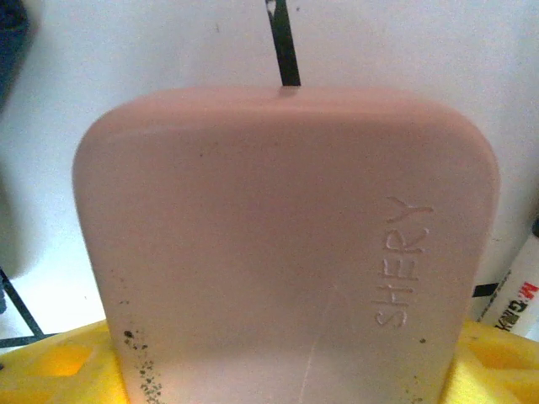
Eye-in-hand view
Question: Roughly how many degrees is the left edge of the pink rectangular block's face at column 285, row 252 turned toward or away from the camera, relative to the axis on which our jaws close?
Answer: 1 degree away

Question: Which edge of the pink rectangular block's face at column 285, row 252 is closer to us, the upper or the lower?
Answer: upper

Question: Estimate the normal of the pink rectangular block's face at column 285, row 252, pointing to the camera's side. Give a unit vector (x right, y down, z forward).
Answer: [-0.02, 0.40, -0.92]

